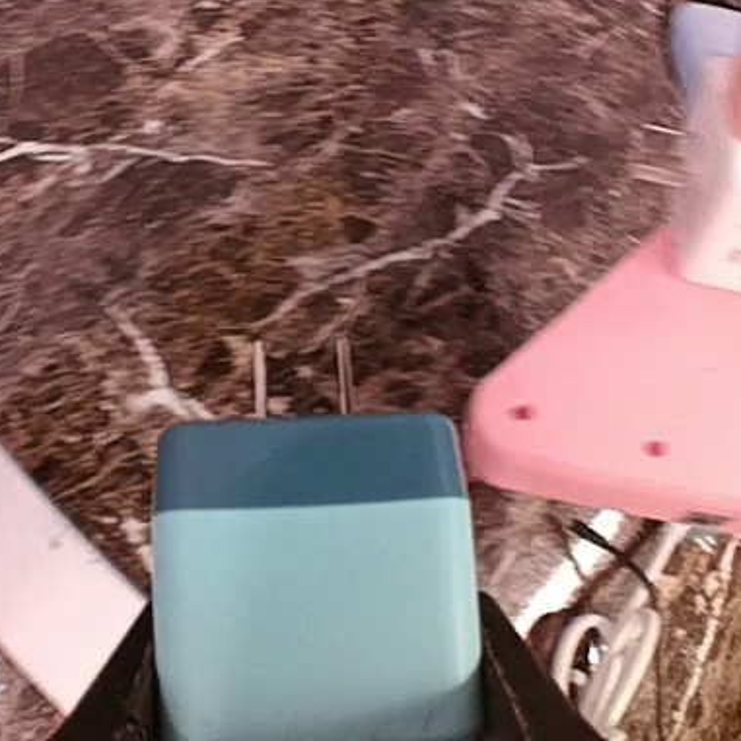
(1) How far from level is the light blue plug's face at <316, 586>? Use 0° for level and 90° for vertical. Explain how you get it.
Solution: Normal (right, down, forward): x=0.09, y=-0.37, z=-0.93
Up: x=0.27, y=-0.27, z=-0.93
Result: 11°
